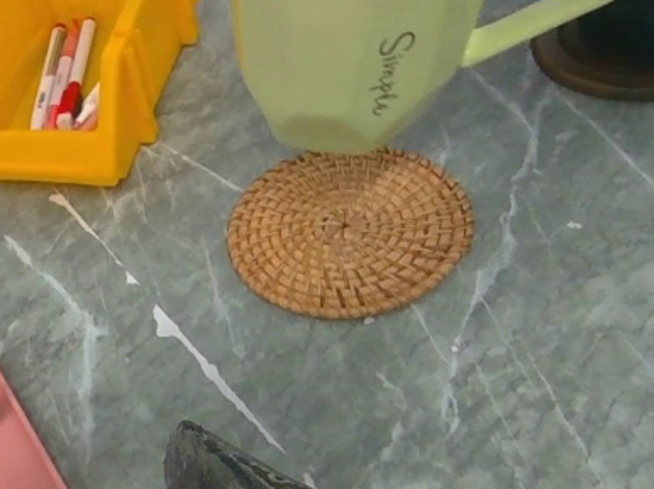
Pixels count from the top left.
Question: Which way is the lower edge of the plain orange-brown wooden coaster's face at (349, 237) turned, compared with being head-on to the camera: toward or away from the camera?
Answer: toward the camera

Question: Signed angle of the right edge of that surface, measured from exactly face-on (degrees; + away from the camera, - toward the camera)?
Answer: -1

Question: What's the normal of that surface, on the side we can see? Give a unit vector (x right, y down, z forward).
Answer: x=-0.04, y=-0.63, z=-0.78

